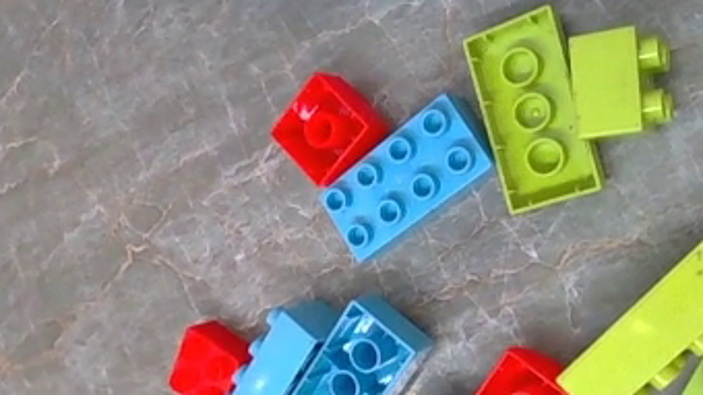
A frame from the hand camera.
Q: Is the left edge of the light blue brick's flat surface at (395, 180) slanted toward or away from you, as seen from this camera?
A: away from me
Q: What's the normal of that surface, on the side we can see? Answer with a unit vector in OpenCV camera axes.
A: (-0.49, 0.03, -0.87)
